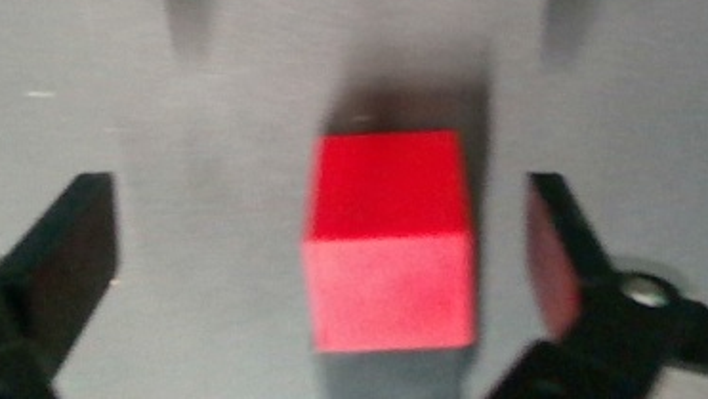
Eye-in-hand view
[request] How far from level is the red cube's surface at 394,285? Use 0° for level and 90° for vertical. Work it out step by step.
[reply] Normal (right, down, forward): [-0.02, 0.60, -0.80]
Up: [-0.01, 0.67, -0.74]
Result: 5 degrees.
